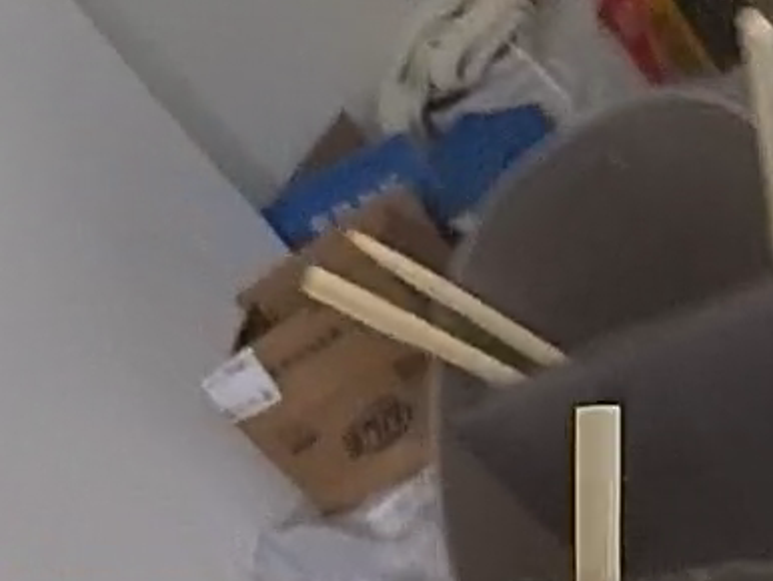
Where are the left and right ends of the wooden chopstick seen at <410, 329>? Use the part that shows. <304, 276> and <517, 381>
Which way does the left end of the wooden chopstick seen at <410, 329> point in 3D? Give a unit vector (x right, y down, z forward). (-0.89, -0.44, 0.13)
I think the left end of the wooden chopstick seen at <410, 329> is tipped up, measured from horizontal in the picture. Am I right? yes
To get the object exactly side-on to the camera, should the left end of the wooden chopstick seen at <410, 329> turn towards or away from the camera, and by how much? turn it 6° towards the camera
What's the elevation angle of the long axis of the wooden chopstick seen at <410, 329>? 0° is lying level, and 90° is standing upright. 57°
